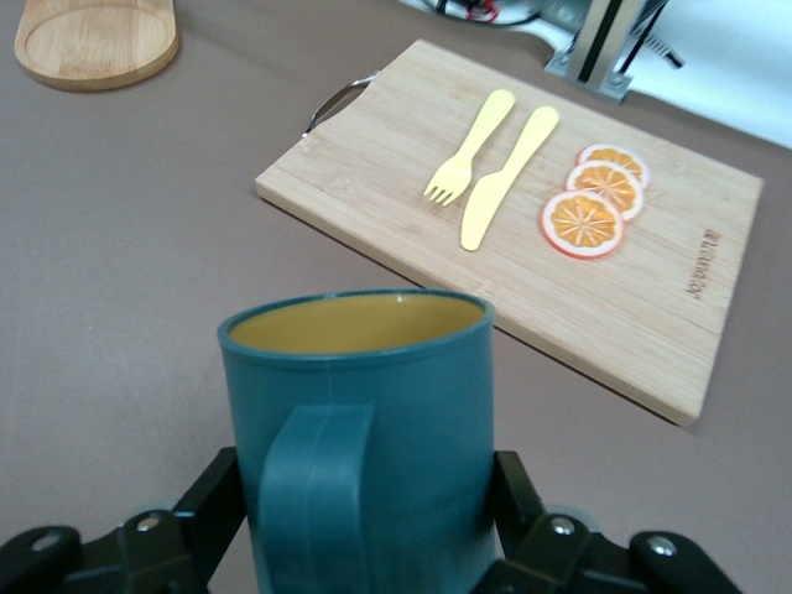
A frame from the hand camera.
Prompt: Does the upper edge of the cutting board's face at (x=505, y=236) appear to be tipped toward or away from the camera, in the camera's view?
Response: Away

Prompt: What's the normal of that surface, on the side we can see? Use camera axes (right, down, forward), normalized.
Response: (0.06, -0.53, -0.84)

